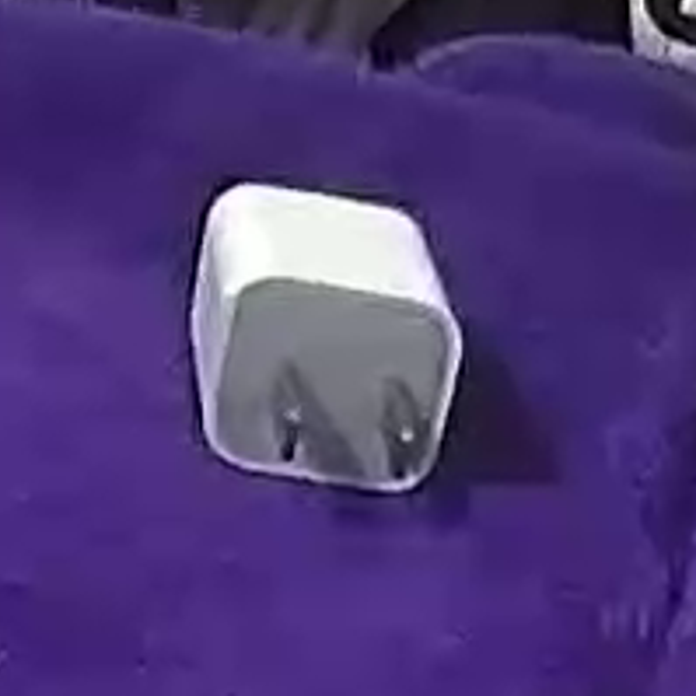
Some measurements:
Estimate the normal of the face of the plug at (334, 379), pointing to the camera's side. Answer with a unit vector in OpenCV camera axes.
(0.05, 0.32, -0.95)
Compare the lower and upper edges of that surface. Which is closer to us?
The upper edge
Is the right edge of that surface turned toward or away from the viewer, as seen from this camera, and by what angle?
3 deg away from the viewer
